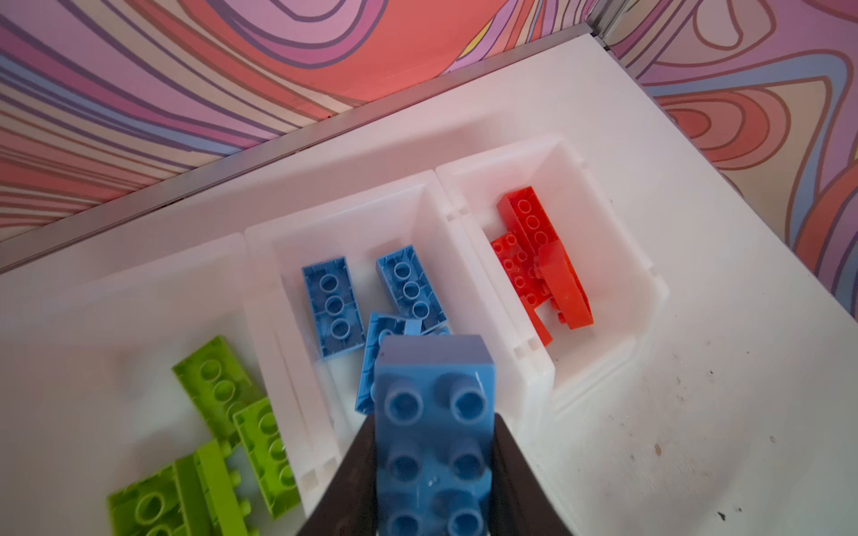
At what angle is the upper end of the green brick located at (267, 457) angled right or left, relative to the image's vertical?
19 degrees left.
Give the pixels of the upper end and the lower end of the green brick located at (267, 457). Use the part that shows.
(249, 405) and (287, 512)
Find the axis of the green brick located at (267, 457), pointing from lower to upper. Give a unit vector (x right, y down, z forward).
(-0.39, -0.92, 0.05)
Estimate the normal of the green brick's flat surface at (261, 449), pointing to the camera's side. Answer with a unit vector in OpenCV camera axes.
(0.32, -0.18, -0.93)
